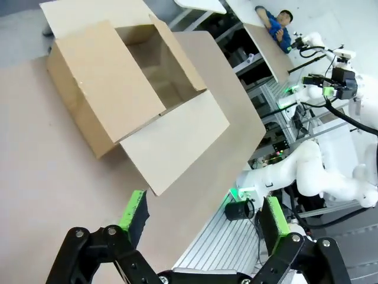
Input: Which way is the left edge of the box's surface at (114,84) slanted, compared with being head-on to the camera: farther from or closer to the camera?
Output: closer to the camera
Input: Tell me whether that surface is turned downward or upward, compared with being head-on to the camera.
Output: upward
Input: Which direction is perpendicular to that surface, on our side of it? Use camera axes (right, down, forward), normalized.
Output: [0.47, -0.16, -0.87]
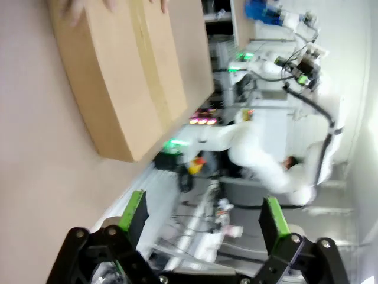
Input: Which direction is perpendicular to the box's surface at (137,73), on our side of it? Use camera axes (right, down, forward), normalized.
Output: [0.89, 0.07, -0.45]
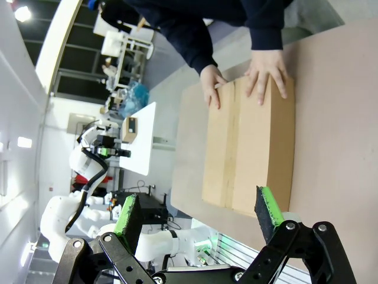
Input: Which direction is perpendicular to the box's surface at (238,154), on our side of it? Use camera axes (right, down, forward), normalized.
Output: [-0.86, -0.14, -0.49]
